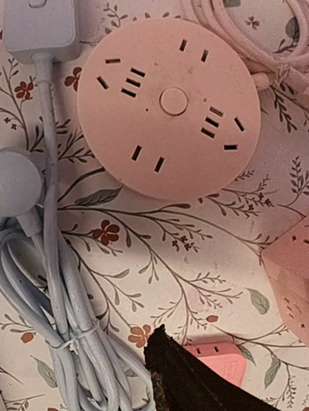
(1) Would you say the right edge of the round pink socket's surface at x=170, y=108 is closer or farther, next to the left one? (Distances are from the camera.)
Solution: Farther
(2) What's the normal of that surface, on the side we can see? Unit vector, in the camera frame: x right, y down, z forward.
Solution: x=0.13, y=0.07, z=-0.99
